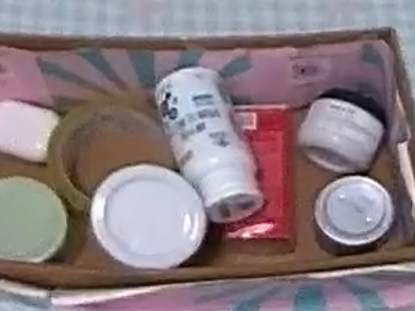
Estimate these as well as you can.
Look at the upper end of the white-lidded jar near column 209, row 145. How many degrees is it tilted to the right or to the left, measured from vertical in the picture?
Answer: 21° to the left
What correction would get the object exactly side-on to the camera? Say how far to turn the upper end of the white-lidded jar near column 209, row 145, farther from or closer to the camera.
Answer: turn it 31° closer to the camera
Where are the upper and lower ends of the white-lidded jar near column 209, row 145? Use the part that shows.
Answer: column 180, row 68 and column 240, row 221
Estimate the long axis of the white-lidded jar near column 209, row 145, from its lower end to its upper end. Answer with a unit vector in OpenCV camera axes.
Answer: (-0.28, -0.82, 0.50)
